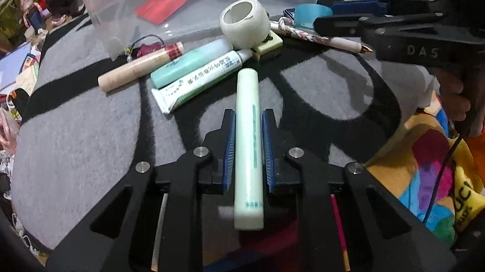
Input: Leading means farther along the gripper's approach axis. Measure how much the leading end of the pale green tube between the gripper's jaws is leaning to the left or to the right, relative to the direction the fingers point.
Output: 1 degree to the left.
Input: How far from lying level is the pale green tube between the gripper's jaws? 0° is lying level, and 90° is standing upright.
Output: 3 degrees.
